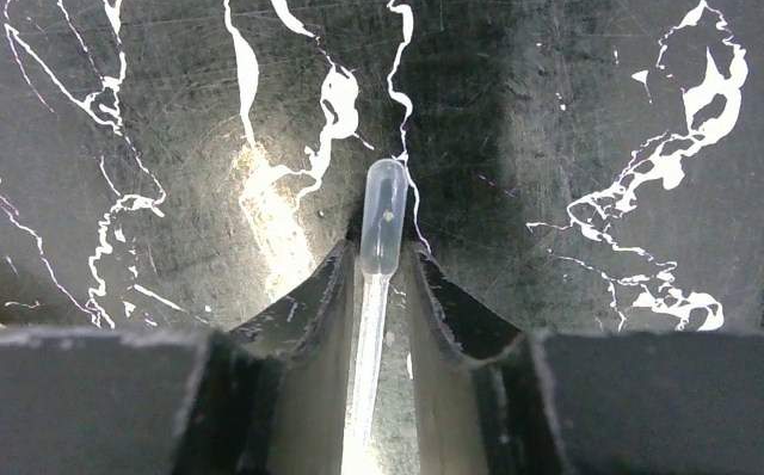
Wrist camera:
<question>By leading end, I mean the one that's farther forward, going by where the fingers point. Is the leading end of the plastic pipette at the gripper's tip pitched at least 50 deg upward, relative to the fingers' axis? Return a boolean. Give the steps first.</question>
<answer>Ends: upper <388, 159>; lower <359, 448>
Axis, lower to upper (right, down, forward): [0.09, -0.89, -0.45]
Fingers: [0.00, -0.82, 0.57]
Result: True</answer>
